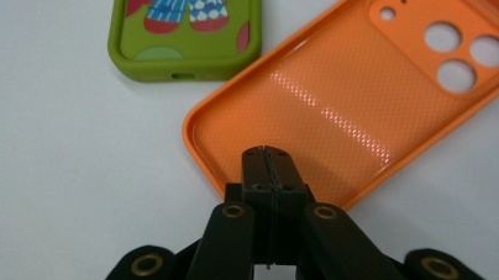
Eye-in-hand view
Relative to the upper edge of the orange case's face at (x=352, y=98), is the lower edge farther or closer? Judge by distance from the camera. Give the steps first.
Normal (right, down, forward): [-0.06, -0.24, -0.97]
Result: closer
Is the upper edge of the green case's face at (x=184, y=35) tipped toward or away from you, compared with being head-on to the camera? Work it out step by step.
Normal (right, down, forward): [-0.07, -0.25, -0.97]
Result: away
